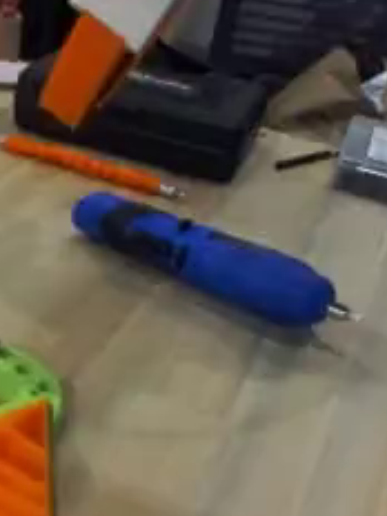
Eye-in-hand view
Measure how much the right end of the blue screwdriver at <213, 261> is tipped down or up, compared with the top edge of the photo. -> down by 23°
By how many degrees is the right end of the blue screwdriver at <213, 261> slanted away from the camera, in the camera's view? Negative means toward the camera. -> -21
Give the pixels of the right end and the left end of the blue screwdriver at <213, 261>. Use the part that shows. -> <356, 321> and <76, 203>
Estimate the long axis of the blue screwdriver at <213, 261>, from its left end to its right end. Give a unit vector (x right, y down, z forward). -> x=0.85, y=0.37, z=-0.37
